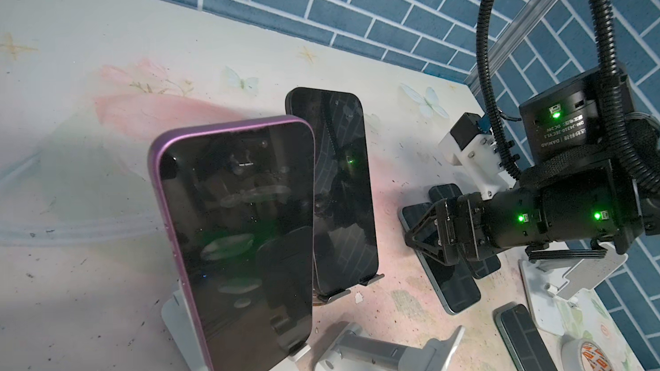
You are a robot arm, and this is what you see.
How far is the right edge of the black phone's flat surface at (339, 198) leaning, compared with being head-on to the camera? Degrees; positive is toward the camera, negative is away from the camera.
-37
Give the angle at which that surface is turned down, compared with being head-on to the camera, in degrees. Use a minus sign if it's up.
-3
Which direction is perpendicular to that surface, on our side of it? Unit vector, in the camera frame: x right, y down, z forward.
(0.57, -0.08, -0.82)
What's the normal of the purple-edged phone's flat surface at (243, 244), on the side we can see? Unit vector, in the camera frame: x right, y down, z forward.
(0.68, 0.32, -0.66)
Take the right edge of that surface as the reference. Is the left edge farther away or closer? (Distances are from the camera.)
closer
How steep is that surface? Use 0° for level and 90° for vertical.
58 degrees
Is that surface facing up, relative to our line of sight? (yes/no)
no
